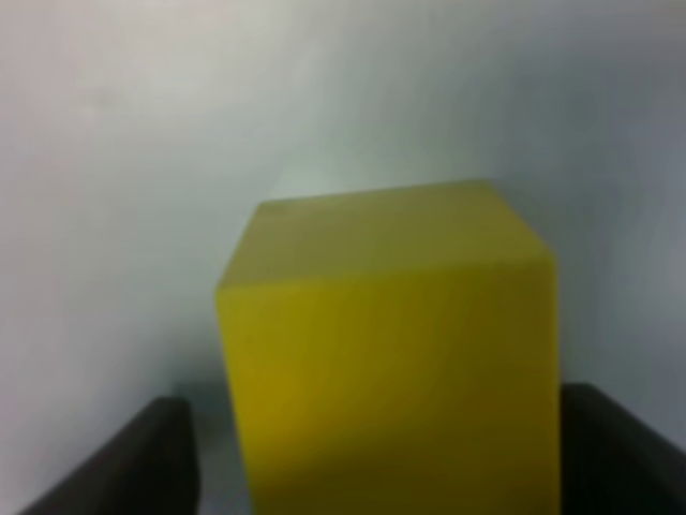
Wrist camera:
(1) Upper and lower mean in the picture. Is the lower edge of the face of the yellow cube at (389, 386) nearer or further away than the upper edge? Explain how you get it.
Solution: Normal (right, down, forward): (0.03, 0.29, -0.96)
Result: further away
